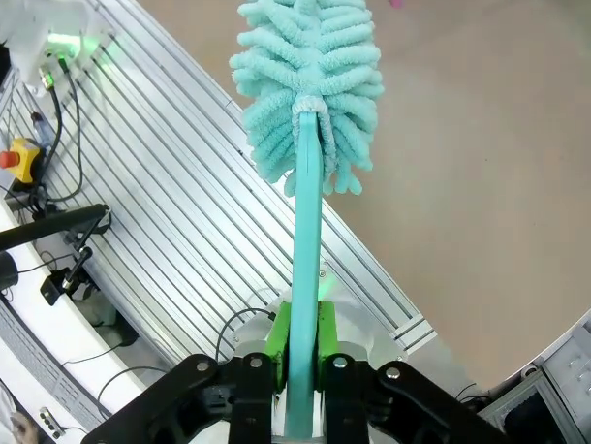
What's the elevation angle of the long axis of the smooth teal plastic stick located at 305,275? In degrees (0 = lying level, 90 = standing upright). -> 23 degrees
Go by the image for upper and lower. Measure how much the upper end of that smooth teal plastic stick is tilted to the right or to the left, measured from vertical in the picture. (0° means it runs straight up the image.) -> 2 degrees to the right
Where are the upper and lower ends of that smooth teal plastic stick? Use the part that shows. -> 310,112 and 297,438
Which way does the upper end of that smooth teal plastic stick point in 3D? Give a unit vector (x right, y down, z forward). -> (0.04, -0.99, 0.15)
